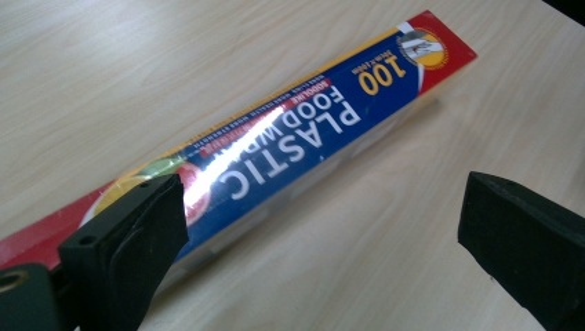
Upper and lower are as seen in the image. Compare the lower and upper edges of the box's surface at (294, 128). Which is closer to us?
Lower.
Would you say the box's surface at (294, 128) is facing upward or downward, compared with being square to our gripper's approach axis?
Up.
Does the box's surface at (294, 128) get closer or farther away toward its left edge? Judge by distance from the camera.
Closer.
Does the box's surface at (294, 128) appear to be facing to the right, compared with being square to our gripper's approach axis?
Yep.
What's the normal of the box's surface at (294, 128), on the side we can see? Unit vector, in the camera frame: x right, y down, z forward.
[0.18, -0.34, -0.92]
